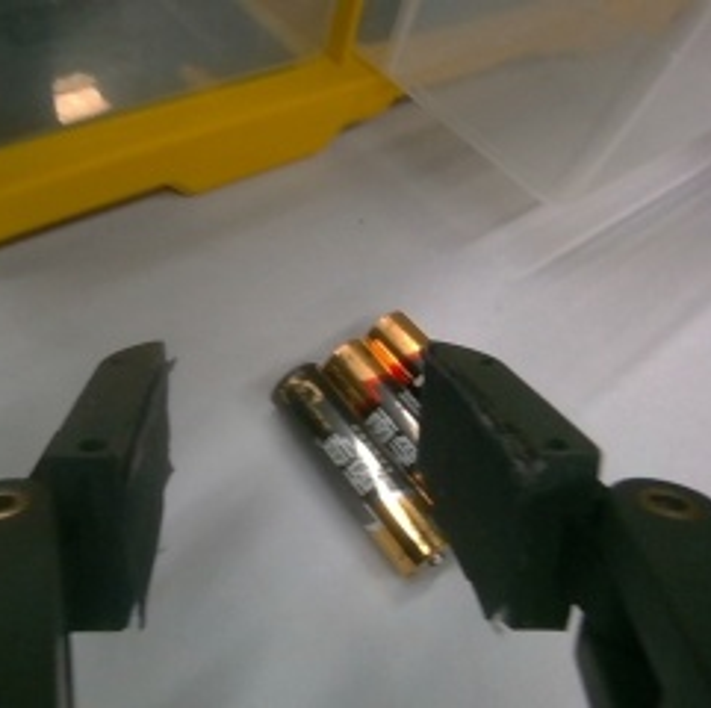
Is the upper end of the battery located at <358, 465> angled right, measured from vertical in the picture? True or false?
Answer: false
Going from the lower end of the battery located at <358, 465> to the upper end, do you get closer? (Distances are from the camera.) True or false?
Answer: false
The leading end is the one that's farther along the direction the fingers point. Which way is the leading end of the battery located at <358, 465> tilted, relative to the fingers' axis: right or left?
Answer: left
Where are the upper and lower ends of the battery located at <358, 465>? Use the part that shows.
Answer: <291, 371> and <431, 567>
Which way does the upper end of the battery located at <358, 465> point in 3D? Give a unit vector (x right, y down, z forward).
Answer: x=-0.57, y=-0.73, z=0.38
